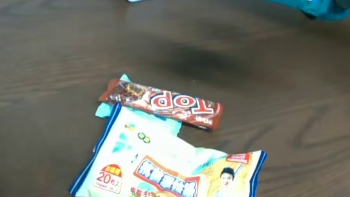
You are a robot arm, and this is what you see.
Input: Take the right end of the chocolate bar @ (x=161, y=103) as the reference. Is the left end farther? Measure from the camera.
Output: yep
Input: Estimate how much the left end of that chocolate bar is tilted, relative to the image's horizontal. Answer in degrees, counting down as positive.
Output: -15
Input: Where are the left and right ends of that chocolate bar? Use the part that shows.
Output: (x=103, y=87) and (x=220, y=118)
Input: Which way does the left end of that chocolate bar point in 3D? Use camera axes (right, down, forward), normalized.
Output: x=-0.95, y=-0.25, z=0.18
